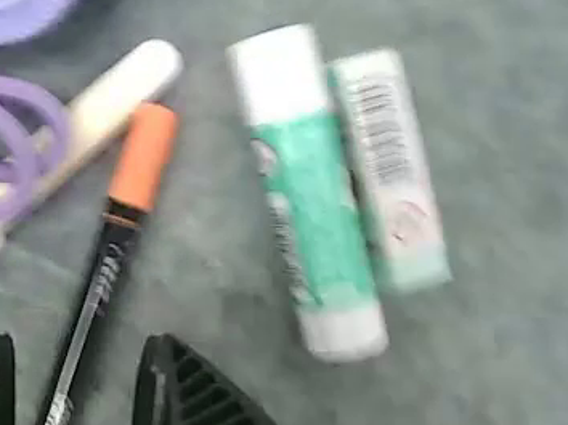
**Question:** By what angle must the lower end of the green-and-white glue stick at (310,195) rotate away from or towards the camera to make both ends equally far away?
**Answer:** turn it 6 degrees towards the camera

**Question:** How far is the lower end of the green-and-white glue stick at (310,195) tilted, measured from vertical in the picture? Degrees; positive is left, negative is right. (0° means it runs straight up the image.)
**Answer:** -14

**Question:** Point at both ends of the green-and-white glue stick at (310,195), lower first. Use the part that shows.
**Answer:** (351,361) and (270,31)

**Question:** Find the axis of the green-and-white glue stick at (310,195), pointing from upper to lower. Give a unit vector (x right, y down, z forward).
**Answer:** (0.23, 0.96, 0.12)

